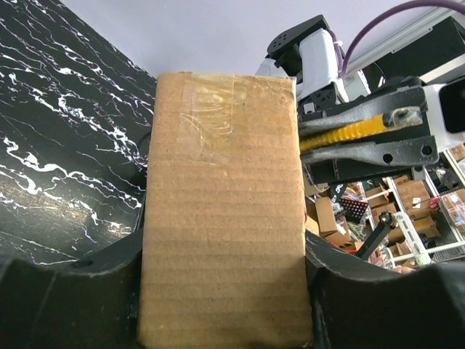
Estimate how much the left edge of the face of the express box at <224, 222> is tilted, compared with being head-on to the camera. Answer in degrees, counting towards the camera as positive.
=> 4
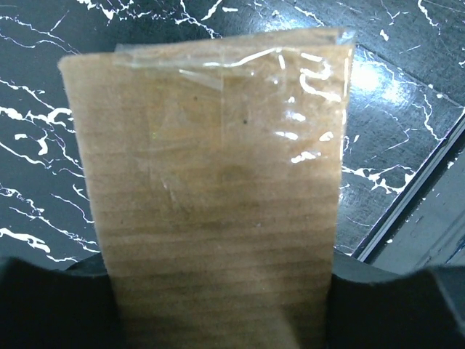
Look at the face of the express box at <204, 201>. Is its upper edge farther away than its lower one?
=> no
